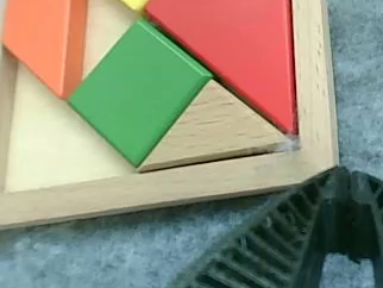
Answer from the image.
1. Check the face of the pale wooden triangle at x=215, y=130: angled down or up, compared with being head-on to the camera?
Up.
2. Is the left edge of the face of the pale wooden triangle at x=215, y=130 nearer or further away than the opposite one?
Further away.
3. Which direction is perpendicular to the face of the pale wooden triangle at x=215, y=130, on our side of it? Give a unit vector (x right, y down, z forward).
[-0.48, -0.17, -0.86]
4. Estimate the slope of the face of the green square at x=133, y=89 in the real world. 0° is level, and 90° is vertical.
1°.
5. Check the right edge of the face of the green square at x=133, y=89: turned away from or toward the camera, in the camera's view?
Toward the camera.
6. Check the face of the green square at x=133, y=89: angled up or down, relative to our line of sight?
Up.
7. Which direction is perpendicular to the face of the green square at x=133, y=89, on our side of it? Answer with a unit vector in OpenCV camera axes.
[-0.50, -0.18, -0.85]
